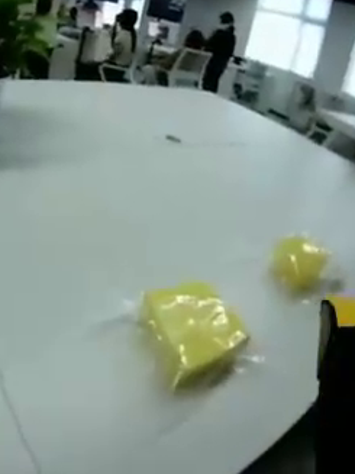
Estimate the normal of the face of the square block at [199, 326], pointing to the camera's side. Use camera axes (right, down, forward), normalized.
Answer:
[0.24, -0.72, -0.65]
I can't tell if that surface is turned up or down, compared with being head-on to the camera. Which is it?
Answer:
Up
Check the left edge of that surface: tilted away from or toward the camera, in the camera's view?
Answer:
Toward
